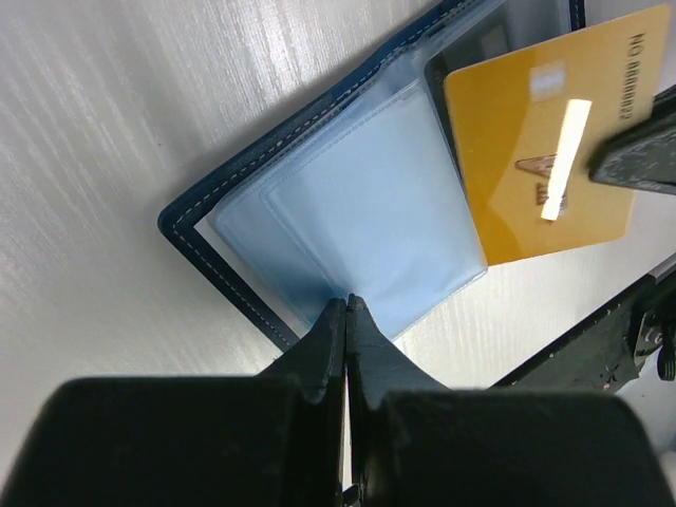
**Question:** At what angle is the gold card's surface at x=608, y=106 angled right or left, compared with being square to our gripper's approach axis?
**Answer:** 0 degrees.

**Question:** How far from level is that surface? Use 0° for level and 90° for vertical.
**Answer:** 32 degrees.

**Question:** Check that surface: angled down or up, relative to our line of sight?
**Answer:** Down.

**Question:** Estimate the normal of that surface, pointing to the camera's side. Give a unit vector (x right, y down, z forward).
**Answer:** x=-0.02, y=0.69, z=-0.72

